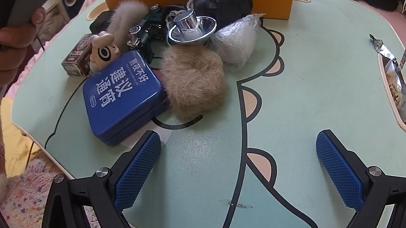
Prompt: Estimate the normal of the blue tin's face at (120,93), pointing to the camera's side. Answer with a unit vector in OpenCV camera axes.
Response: (-0.15, -0.46, -0.88)

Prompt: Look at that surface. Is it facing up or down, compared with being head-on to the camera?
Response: Up.

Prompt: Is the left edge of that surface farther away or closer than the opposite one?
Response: Farther away.

